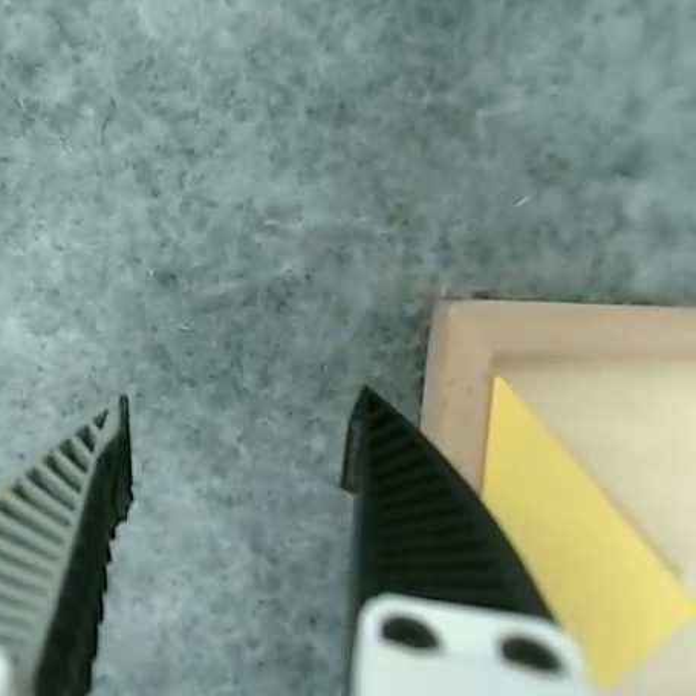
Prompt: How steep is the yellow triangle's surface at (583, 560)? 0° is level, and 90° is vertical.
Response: 1 deg.

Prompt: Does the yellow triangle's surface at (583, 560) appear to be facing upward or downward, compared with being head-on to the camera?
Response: Down.

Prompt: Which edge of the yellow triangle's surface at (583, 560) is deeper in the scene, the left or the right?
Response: Right.

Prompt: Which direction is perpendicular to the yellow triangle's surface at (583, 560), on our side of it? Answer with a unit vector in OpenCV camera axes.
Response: x=0.24, y=0.17, z=-0.95

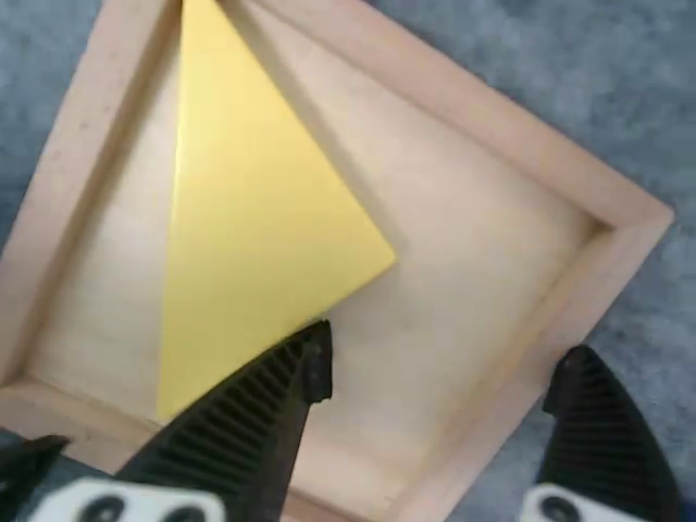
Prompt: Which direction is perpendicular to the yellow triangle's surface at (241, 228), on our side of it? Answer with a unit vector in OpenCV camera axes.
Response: x=0.02, y=0.29, z=-0.96

